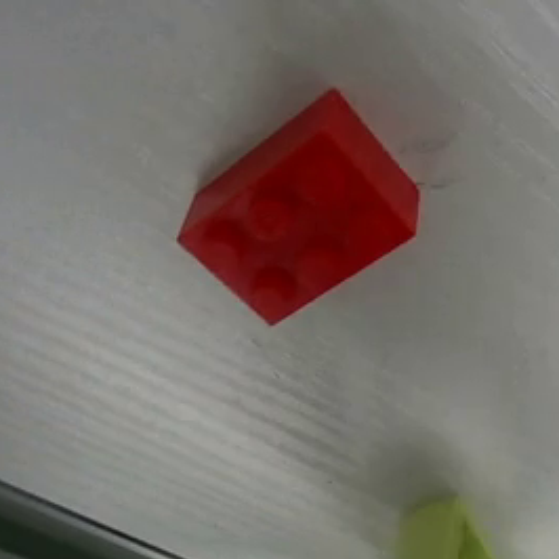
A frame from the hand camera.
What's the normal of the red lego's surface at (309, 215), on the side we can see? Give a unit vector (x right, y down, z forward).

x=-0.19, y=0.46, z=-0.87

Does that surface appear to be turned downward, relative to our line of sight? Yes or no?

yes

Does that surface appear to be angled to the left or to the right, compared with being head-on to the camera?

left

